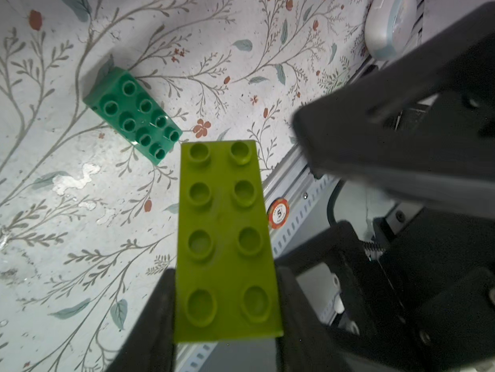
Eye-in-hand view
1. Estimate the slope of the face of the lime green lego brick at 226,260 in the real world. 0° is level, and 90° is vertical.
67°
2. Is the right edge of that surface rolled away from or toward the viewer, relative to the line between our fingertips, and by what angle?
away by 3°
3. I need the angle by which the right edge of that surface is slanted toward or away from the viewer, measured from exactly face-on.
away by 2°
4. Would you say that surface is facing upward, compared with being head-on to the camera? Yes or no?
yes
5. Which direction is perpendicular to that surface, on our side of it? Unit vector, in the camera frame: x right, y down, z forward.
x=0.10, y=-0.52, z=-0.85
